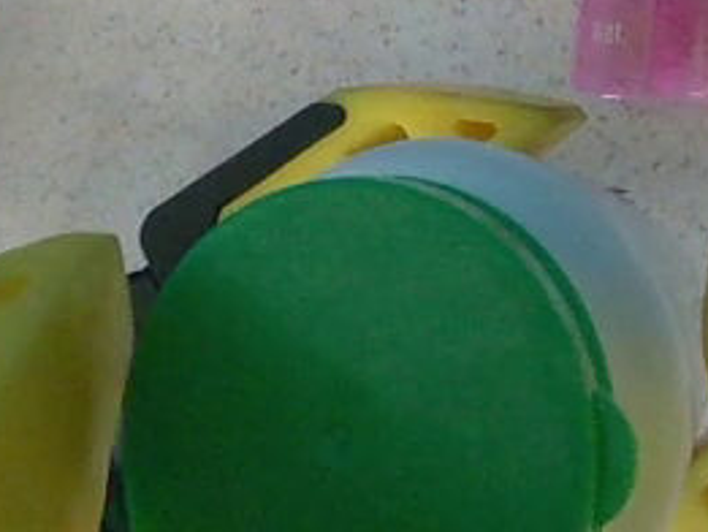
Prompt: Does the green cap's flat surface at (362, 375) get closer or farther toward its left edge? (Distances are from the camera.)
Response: farther

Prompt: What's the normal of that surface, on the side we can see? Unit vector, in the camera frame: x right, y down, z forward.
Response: [-0.33, -0.01, -0.94]

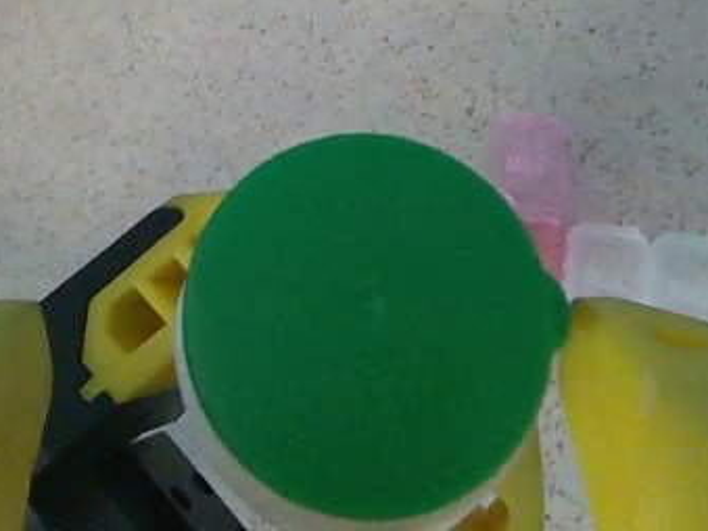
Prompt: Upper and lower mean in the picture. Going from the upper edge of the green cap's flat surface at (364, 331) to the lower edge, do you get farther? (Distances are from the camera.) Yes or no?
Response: no

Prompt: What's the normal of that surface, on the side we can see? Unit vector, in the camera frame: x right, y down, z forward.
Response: [-0.01, -0.28, -0.96]

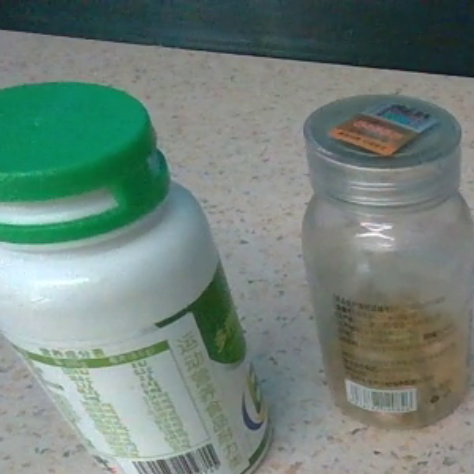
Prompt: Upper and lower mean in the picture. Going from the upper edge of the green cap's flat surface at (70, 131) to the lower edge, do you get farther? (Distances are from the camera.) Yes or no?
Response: no

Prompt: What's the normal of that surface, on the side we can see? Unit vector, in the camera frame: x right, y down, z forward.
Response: [-0.16, -0.80, -0.58]

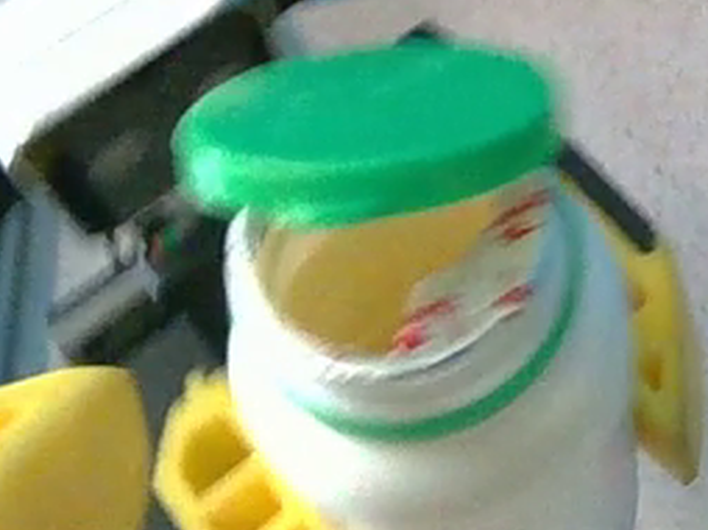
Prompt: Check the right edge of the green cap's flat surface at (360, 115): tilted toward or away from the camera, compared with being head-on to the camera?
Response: toward

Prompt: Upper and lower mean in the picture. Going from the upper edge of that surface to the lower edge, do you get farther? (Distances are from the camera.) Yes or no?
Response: no

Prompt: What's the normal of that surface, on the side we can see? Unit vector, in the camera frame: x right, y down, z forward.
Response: [-0.14, -0.86, -0.49]

